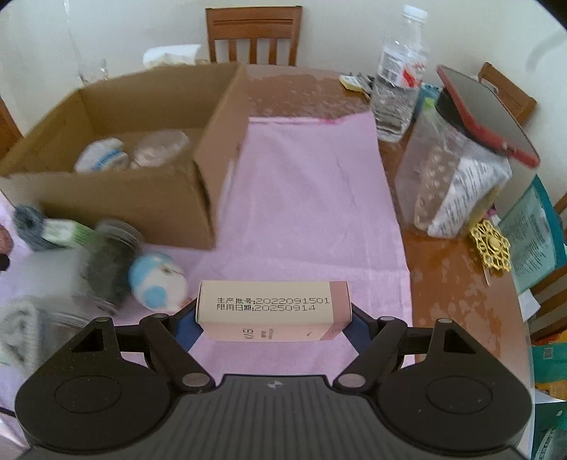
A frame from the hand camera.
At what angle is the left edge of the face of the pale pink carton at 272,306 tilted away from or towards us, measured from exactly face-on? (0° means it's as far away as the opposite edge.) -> towards by 1°
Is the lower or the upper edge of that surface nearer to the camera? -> lower
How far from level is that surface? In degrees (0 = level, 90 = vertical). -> 4°
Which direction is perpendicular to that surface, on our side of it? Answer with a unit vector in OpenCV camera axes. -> [0.05, -0.66, -0.75]
